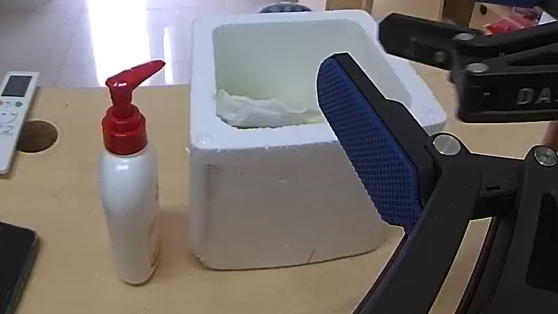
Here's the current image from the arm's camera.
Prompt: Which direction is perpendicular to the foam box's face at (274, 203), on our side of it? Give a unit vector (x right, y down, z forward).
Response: (0.16, 0.73, -0.67)

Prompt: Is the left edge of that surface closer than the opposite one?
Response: yes

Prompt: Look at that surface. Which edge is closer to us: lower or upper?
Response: upper

